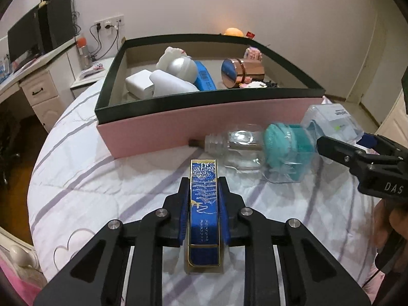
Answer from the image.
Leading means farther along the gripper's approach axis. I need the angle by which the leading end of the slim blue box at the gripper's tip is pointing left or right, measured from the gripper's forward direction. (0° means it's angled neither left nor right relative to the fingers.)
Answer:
1° right.
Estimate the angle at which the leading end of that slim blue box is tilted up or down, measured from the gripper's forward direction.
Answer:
36° up.
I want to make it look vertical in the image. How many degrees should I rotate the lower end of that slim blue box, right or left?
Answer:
0°.
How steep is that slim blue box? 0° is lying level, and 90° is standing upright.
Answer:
1°.
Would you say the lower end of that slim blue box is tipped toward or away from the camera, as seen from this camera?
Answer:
Toward.
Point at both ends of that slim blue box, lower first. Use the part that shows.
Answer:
(203, 266) and (203, 159)
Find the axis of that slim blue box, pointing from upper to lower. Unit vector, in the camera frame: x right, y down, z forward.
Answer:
[0.01, 0.82, -0.57]
